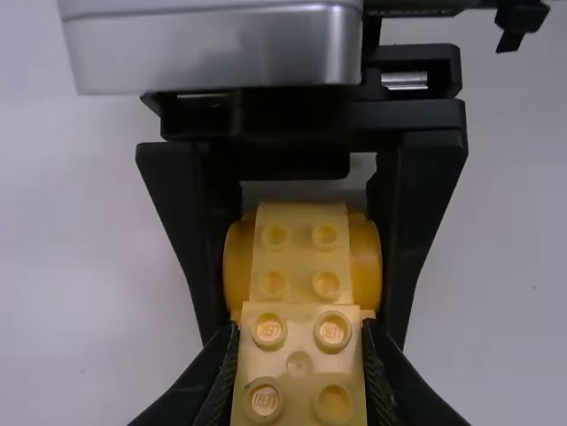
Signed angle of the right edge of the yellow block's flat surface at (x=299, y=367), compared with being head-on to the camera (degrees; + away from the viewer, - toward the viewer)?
-1
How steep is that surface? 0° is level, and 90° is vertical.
4 degrees
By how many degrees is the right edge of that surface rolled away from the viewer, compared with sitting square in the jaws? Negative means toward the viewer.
-1
